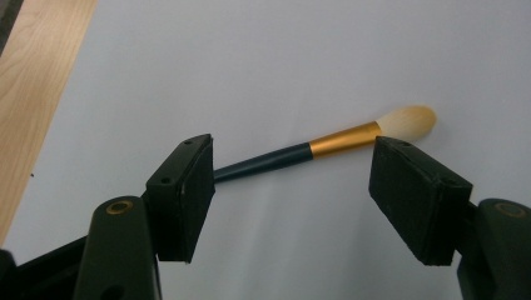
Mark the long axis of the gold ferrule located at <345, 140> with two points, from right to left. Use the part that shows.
<381, 129> and <311, 151>
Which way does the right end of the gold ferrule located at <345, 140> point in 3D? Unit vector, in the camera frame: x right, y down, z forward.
[0.95, -0.30, -0.09]
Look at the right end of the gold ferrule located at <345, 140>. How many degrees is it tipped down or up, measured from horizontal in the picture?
Up by 17°.
